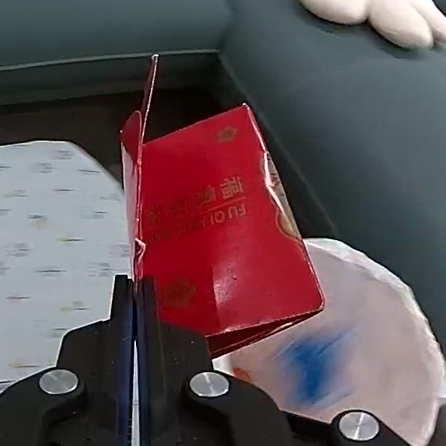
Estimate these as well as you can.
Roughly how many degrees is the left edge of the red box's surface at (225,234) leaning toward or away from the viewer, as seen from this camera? away from the viewer by 8 degrees
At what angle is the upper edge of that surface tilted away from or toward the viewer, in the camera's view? away from the viewer by 33 degrees
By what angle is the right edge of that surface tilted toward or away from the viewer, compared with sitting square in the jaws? toward the viewer by 16 degrees
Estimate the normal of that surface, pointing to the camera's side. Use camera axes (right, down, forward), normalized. x=-0.12, y=-0.56, z=-0.82
